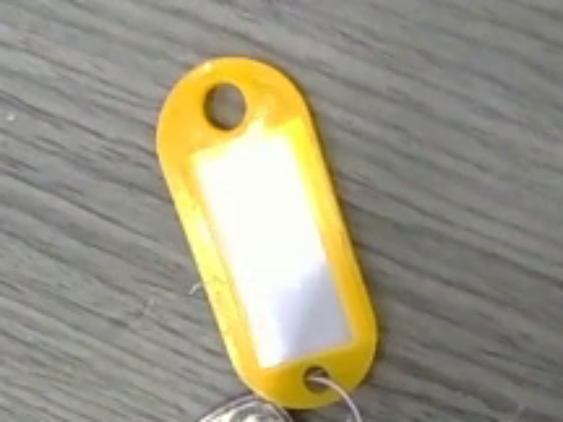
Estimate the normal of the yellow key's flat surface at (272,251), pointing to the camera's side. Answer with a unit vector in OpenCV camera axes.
[-0.25, 0.03, -0.97]
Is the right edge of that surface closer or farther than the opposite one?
Closer.
